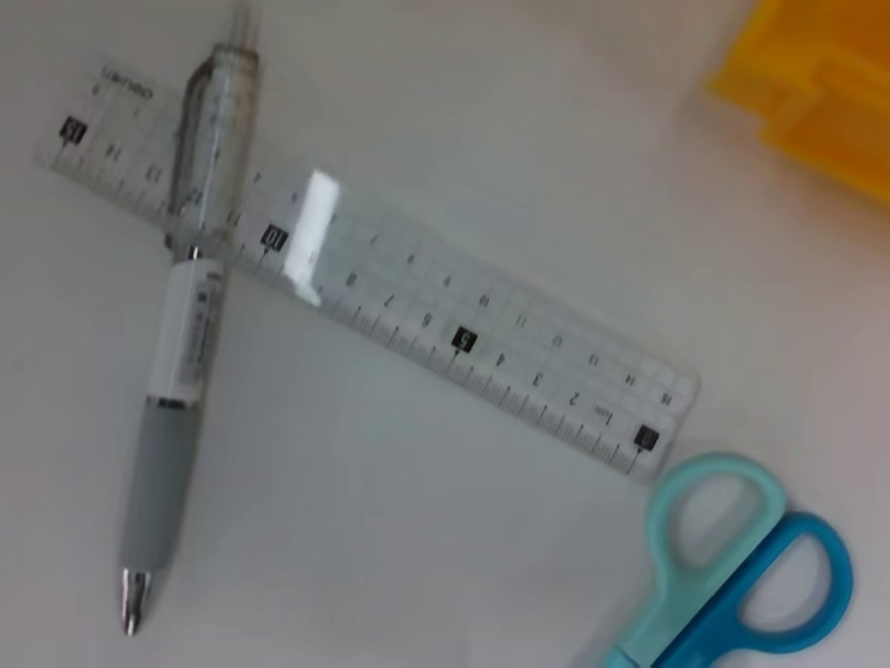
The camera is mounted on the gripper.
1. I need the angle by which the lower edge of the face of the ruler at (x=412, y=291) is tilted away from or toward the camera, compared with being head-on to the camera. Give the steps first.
Normal (right, down, forward): x=-0.01, y=-0.03, z=-1.00
Result: 5° toward
